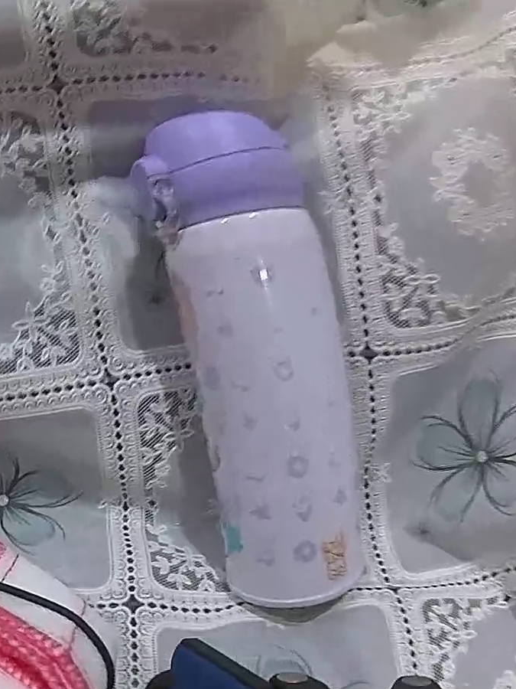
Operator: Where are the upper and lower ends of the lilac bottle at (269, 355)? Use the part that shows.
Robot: (201, 111) and (298, 608)
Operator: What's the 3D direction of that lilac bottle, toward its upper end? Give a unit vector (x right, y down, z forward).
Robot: [-0.18, -0.98, -0.09]
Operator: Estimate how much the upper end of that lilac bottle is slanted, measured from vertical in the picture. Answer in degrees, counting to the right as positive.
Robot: -11
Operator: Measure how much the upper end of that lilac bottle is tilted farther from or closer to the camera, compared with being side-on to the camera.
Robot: 8° closer to the camera.
